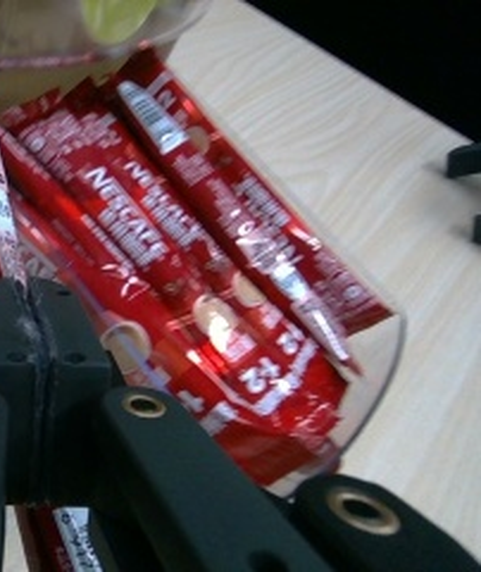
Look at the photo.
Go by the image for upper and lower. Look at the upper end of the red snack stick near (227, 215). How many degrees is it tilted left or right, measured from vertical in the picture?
40° left
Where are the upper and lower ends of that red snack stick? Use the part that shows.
(113, 78) and (354, 369)
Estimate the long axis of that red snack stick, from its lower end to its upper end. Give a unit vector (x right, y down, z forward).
x=-0.58, y=-0.81, z=-0.09
